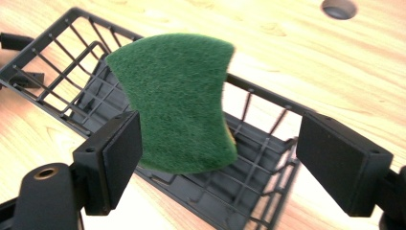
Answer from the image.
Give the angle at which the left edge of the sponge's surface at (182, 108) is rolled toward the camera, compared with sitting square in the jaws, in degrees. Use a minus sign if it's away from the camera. -2
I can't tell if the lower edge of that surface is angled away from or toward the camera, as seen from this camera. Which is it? away
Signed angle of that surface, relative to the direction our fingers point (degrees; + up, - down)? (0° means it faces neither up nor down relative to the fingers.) -7
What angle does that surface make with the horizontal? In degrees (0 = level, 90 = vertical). 49°
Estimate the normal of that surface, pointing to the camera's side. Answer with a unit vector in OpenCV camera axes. [-0.03, 0.42, -0.91]
